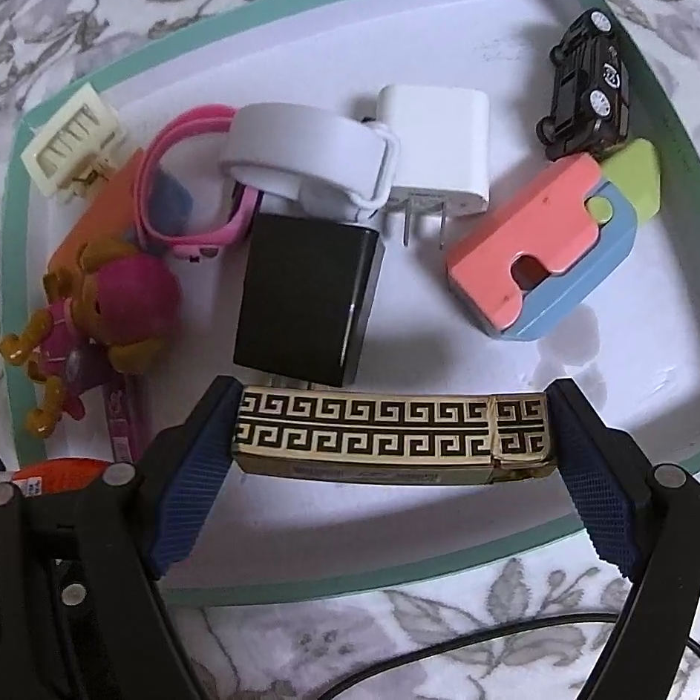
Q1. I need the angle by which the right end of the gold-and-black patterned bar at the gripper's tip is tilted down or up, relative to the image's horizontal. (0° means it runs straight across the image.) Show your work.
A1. Ends: right <553, 435>; left <233, 431>
Result: 1° down

